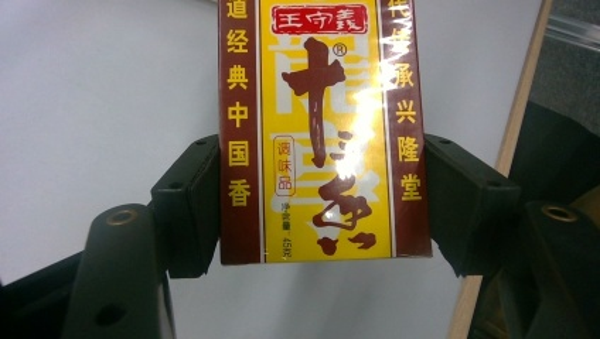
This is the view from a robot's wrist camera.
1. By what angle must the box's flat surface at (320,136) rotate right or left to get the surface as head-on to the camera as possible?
Turn it 7° left
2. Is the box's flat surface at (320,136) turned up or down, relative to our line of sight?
Up
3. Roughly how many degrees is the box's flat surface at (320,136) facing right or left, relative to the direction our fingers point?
3° right
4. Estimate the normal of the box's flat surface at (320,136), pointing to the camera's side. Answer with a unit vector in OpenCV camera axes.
(0.05, -0.09, -1.00)
